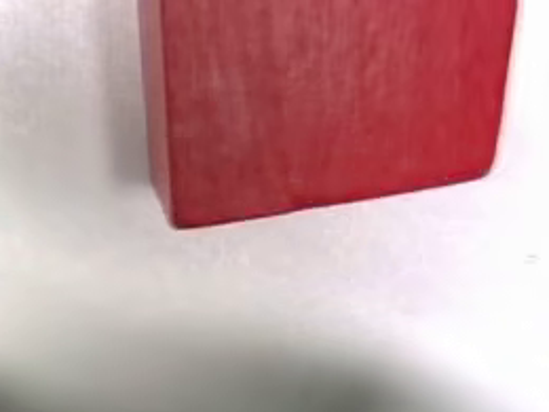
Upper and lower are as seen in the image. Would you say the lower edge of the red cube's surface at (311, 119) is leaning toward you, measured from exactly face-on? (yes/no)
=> No.
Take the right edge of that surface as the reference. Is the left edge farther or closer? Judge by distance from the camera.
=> Closer.
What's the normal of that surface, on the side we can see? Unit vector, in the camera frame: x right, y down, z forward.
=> (0.20, 0.25, -0.95)
